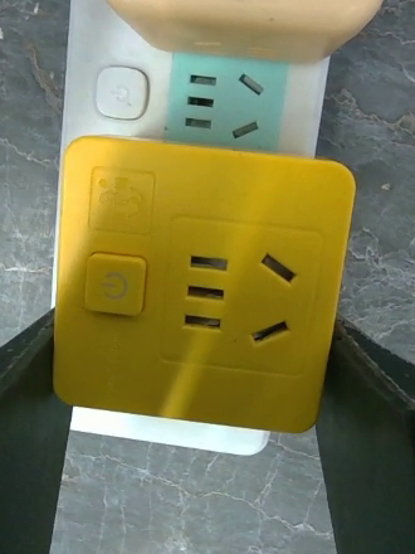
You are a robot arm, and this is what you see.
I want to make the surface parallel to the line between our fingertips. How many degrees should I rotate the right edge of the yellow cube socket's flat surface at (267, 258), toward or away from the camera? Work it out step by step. Normal (right, down, forward): [-0.03, 0.24, -0.97]
Line between the fingertips: [1.00, 0.00, 0.02]
Result: Turn it 3° away from the camera
